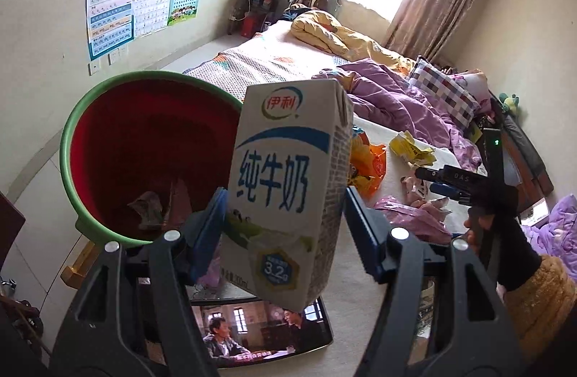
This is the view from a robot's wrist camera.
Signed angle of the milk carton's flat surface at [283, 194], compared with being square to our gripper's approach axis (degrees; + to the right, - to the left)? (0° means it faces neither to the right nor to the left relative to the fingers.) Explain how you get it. Normal (right, down, forward): [-0.41, 0.02, -0.91]
Fingers: [-0.01, -0.49, 0.87]
Result: -28
